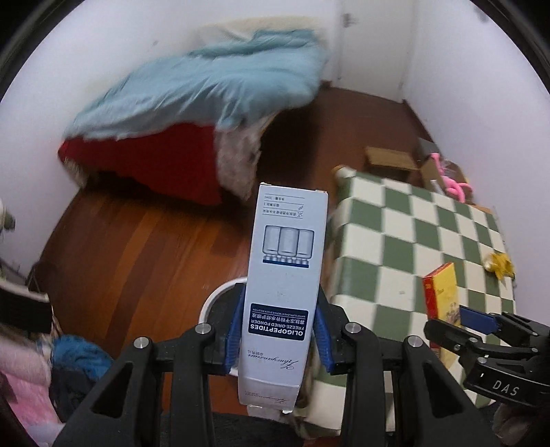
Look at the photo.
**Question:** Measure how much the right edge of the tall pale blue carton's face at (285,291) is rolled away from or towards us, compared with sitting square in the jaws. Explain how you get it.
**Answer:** Normal (right, down, forward): (-0.14, -0.18, -0.97)
Line between the fingertips: (1.00, 0.01, 0.00)
Result: 8 deg towards

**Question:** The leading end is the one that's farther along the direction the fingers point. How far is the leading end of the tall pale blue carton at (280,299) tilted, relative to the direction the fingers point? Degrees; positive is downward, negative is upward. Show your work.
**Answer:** Ends: upper (294,186); lower (264,410)
Axis, lower to upper (right, down, forward): (0.13, -0.98, 0.14)
Fingers: (0.00, -0.22, 0.98)
Result: -69

